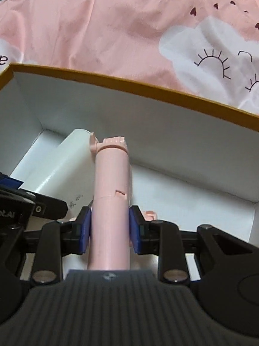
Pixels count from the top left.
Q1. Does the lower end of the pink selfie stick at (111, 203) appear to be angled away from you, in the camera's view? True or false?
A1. false

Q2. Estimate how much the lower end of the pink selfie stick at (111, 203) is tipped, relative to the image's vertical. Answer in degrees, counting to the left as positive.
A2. 2

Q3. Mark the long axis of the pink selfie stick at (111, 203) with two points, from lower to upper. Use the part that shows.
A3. (108, 270) and (113, 135)

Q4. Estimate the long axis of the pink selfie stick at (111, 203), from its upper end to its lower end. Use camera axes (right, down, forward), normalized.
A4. x=0.02, y=0.80, z=-0.60

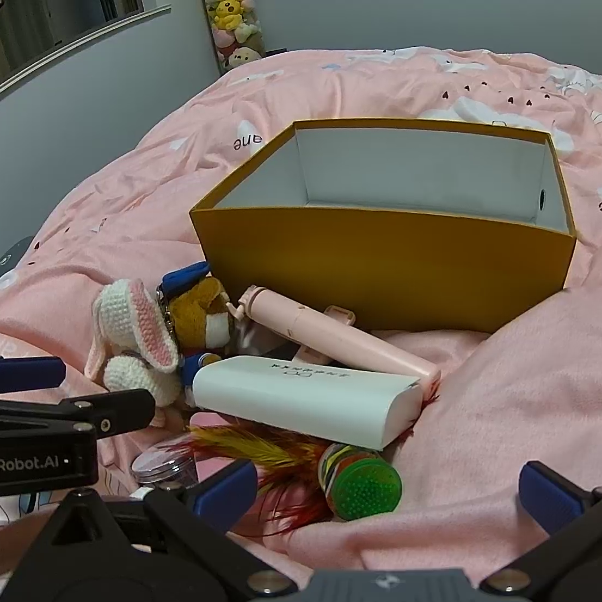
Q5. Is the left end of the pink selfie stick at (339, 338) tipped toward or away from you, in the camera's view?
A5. away from me

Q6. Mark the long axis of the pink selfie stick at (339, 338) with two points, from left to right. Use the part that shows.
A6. (240, 296) and (438, 381)

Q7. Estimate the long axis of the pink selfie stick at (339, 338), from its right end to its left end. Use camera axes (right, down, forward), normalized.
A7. x=-0.78, y=-0.31, z=0.54

